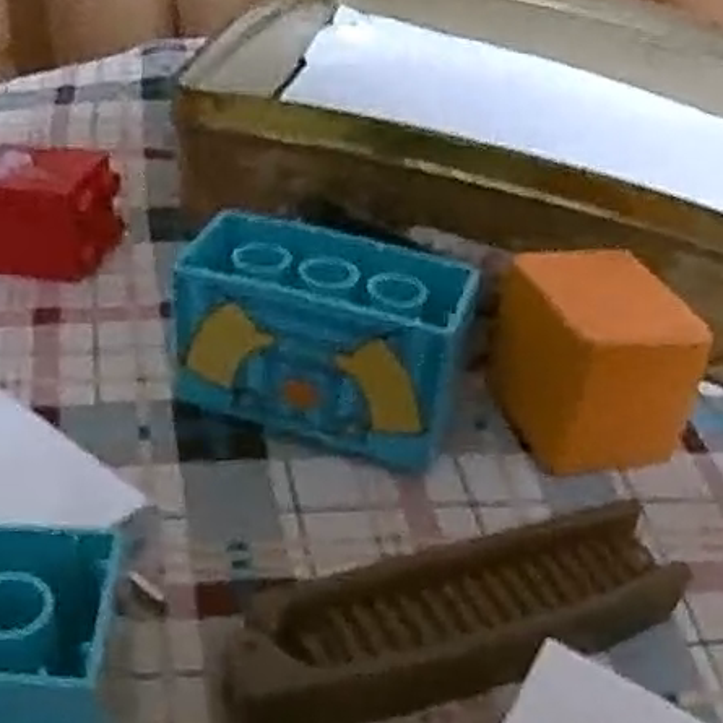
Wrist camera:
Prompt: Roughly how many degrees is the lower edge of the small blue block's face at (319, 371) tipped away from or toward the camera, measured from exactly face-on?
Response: 34 degrees away

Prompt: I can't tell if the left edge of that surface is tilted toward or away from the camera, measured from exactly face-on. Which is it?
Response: away

